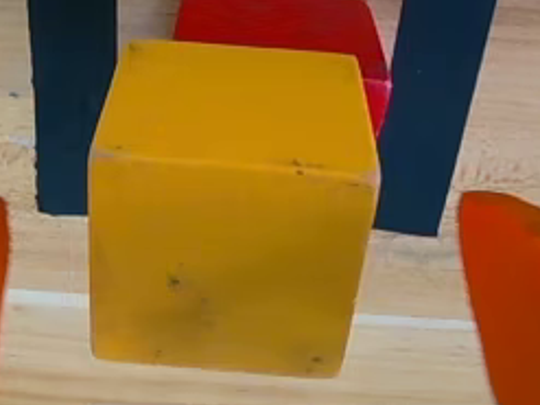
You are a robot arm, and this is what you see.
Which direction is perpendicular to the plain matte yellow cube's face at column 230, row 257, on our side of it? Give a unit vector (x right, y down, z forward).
[0.00, 0.56, -0.83]
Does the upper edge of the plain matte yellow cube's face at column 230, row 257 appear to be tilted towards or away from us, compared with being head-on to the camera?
towards
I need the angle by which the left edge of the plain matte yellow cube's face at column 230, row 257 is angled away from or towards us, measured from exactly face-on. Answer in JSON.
{"direction": "away", "degrees": 3}
